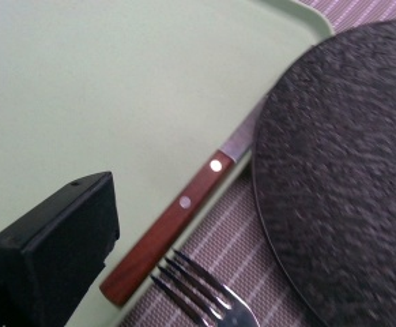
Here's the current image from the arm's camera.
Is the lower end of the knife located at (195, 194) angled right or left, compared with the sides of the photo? left
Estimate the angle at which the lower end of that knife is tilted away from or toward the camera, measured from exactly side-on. toward by 12 deg
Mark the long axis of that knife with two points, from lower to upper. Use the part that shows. (108, 299) and (272, 101)
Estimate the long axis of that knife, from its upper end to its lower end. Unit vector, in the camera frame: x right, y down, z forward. (-0.63, 0.74, -0.25)
